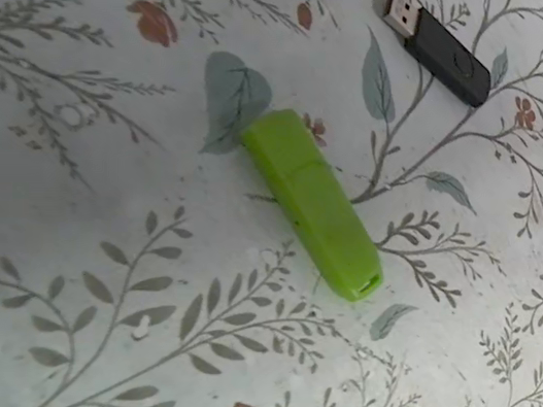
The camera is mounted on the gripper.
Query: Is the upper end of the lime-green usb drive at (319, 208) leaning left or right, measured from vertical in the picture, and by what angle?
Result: Left by 30°.
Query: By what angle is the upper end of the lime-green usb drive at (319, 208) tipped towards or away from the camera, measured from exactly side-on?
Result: Away by 1°.
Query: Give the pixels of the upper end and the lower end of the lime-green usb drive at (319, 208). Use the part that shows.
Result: (265, 113) and (368, 295)
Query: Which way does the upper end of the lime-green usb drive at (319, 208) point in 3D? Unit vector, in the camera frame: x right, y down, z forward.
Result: (-0.46, -0.89, 0.05)
